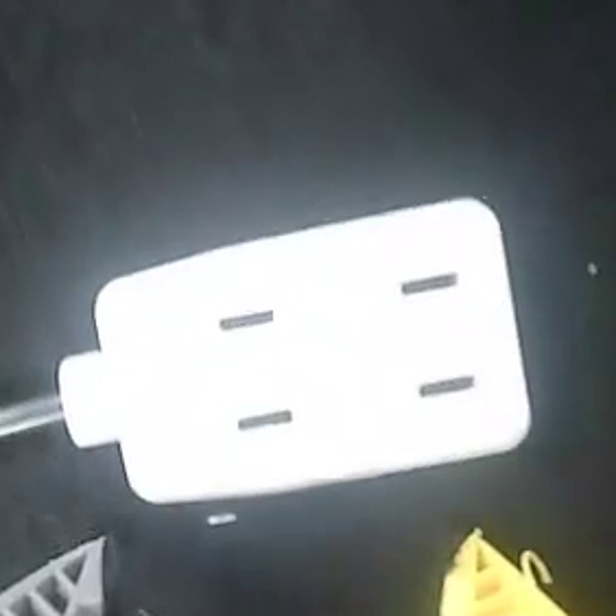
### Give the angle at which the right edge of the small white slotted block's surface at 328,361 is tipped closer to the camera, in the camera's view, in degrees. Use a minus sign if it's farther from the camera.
0

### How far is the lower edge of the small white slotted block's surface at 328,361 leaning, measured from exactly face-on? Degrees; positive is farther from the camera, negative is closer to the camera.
-3

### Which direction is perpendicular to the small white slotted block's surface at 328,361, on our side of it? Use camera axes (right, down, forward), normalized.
x=-0.02, y=-0.11, z=-0.99

